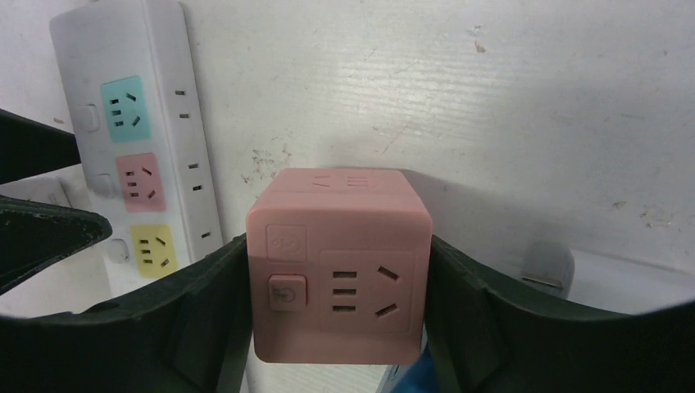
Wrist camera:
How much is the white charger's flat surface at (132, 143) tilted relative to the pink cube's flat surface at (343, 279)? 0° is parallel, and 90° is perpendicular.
20°

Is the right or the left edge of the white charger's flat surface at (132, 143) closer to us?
Right

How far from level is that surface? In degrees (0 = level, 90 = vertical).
2°

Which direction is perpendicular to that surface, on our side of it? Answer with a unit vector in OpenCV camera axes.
x=-0.34, y=0.20, z=-0.92

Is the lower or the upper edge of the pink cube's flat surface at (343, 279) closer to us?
Upper

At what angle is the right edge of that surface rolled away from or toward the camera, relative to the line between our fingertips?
Toward by 1°

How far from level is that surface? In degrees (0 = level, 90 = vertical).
22°

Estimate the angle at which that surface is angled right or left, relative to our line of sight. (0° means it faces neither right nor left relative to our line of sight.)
Left by 1°

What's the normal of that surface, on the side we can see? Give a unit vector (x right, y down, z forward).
x=0.00, y=0.20, z=-0.98

